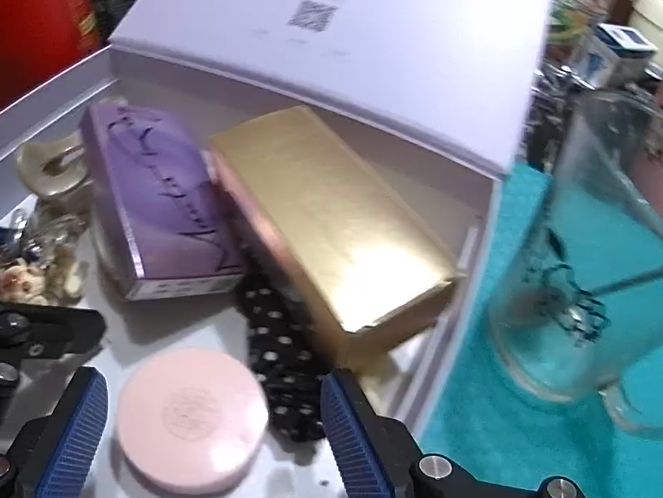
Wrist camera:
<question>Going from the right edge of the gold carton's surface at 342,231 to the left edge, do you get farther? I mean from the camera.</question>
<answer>no</answer>
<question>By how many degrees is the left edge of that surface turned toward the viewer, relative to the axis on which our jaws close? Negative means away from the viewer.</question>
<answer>-4</answer>
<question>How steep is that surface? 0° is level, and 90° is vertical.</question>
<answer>2°</answer>
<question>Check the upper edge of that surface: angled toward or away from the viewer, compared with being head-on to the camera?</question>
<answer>away</answer>
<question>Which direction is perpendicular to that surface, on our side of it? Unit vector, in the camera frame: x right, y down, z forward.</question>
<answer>(0.13, -0.63, -0.77)</answer>
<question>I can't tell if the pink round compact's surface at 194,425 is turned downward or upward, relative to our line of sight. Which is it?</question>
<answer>up</answer>
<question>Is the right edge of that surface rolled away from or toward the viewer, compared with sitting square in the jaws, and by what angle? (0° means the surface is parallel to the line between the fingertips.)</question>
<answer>toward by 5°</answer>
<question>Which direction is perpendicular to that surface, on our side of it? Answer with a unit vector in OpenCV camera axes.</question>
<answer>(0.13, -0.59, -0.79)</answer>
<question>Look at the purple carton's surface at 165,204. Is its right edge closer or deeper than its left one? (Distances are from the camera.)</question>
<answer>deeper</answer>
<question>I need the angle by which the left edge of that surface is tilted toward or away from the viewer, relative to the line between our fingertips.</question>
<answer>toward by 27°</answer>
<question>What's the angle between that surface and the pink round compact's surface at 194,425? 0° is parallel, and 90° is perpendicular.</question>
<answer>32°</answer>
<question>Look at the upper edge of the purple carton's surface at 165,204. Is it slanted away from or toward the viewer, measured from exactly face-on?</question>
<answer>away</answer>
